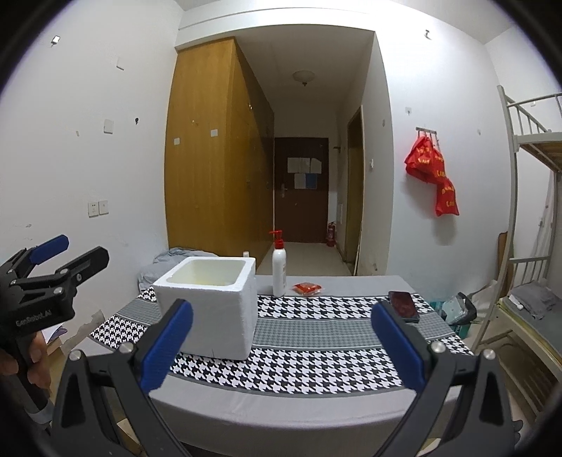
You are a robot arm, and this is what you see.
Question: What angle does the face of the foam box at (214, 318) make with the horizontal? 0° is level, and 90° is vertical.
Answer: 89 deg

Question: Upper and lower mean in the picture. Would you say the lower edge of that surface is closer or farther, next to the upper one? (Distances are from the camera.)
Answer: Farther

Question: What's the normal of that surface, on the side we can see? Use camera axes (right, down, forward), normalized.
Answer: (-0.01, 0.17, -0.99)

